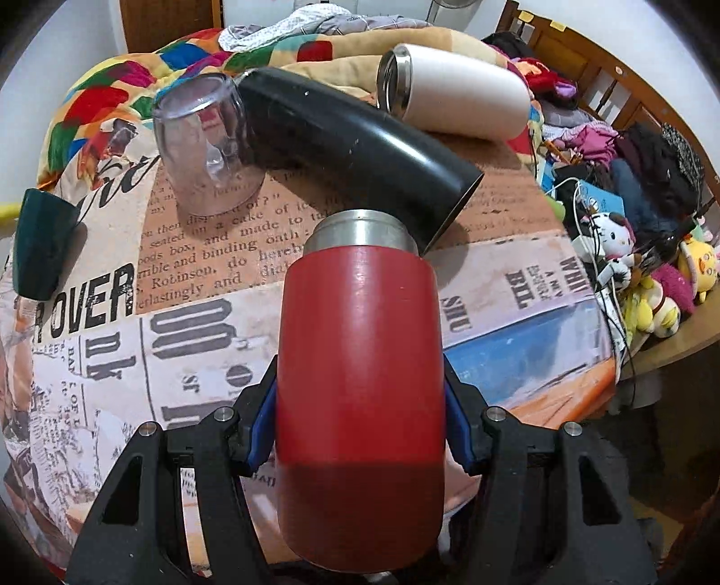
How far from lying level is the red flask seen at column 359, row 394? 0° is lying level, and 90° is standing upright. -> 1°
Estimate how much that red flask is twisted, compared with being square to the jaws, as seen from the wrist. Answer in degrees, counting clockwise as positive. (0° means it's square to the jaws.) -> -2
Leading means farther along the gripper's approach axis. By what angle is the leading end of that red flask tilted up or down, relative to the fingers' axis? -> Up by 54°
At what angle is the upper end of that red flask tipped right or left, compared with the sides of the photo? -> Left by 2°
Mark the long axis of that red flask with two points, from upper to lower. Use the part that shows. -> column 354, row 210 and column 366, row 572
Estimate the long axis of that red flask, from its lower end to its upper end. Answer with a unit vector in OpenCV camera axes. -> (-0.03, -0.94, 0.34)
